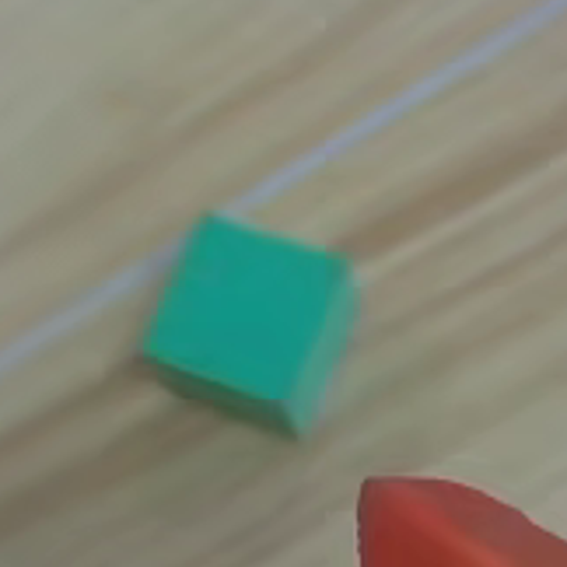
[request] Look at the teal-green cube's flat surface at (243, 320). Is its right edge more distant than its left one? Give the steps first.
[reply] Normal (right, down, forward): [-0.12, -0.28, -0.95]
Result: Nope.
